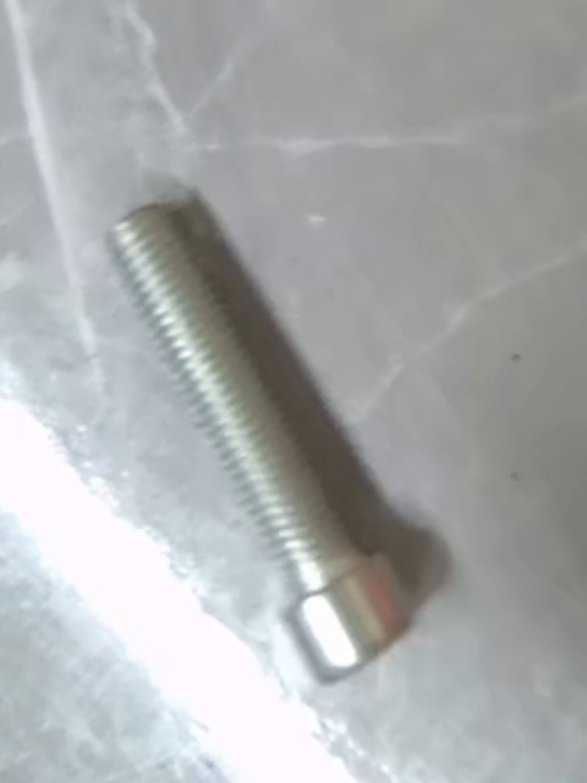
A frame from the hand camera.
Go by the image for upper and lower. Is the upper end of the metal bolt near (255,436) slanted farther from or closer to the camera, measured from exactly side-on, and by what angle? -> 2° farther from the camera
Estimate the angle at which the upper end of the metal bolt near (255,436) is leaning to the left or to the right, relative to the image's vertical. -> 29° to the left
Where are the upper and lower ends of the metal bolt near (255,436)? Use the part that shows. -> (131,215) and (377,654)
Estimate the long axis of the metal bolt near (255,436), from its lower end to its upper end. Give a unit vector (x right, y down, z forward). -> x=-0.51, y=-0.86, z=0.05
